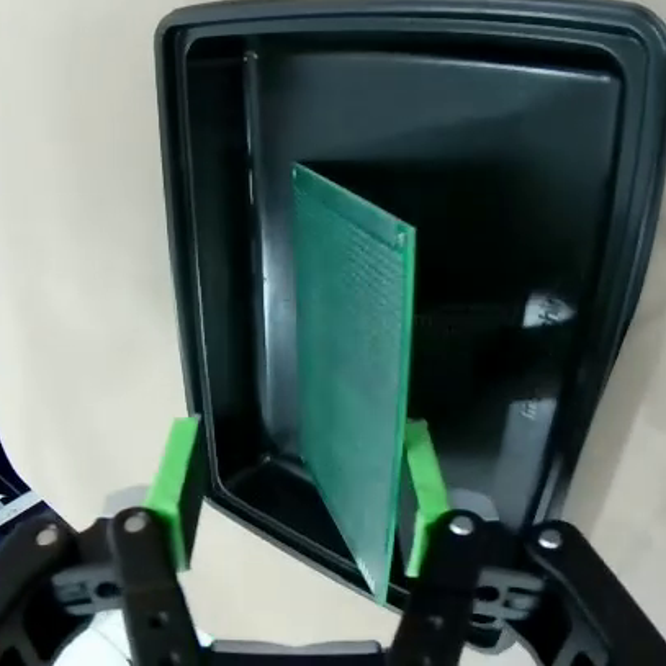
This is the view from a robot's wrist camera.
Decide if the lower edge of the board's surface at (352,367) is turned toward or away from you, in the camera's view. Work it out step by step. Normal (right, down, forward): [-0.92, 0.17, -0.35]
Result: Away.
